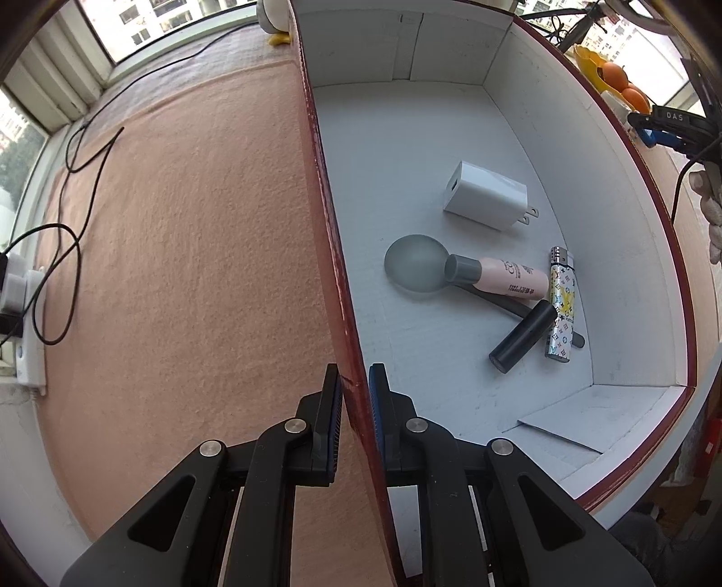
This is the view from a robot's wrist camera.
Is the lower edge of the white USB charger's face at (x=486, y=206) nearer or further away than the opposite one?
Further away

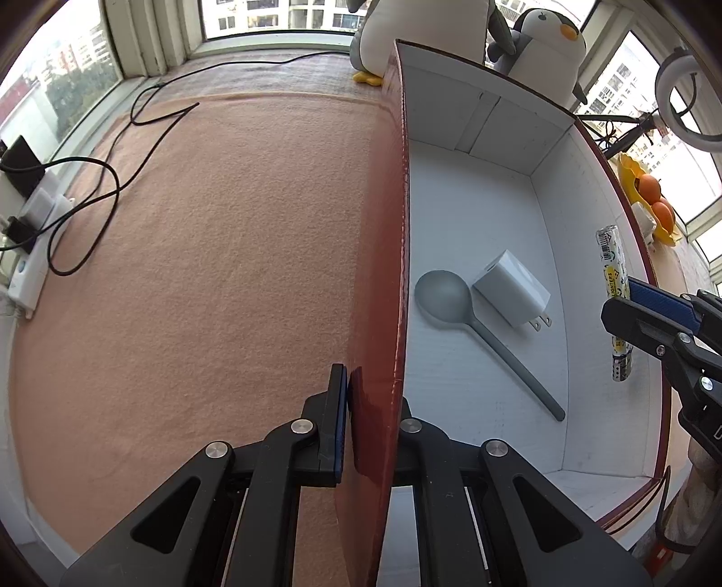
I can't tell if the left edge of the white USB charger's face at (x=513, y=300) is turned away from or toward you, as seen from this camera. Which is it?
Away from me

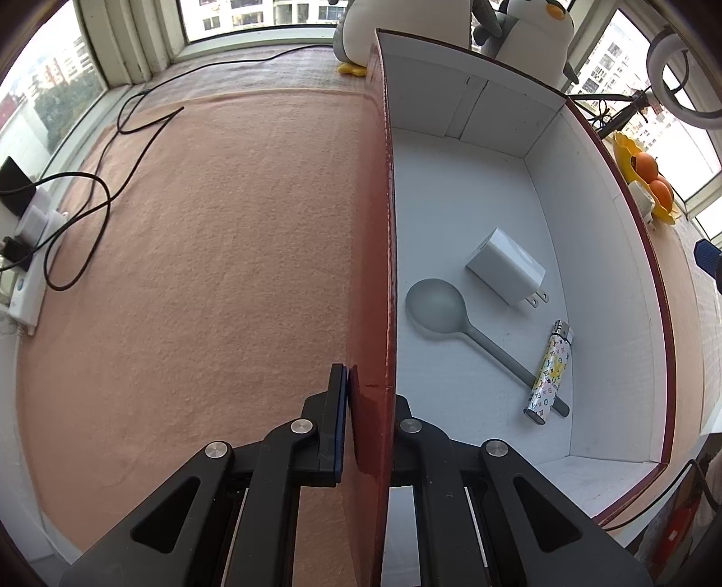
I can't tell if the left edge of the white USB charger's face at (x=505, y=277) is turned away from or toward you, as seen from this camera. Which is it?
Away from me

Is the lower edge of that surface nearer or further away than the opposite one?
Further away

